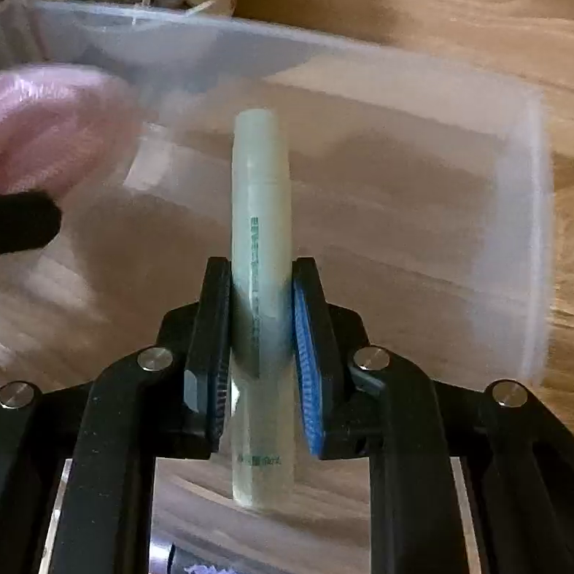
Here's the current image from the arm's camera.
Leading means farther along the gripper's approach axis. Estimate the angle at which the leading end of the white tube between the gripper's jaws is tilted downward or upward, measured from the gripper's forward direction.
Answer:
up by 53 deg
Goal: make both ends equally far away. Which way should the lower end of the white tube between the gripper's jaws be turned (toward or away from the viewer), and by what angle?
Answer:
turn it away from the viewer by 3 deg
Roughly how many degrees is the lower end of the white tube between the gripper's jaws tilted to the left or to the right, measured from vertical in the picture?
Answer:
0 deg
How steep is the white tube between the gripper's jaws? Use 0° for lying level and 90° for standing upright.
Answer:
18 deg
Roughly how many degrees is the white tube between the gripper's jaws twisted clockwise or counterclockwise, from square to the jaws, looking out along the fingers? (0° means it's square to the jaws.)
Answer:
0 deg
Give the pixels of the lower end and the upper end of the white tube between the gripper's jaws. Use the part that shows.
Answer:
(262, 509) and (261, 109)
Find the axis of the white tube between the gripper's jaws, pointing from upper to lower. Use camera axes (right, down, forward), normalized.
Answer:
x=0.02, y=0.99, z=-0.10
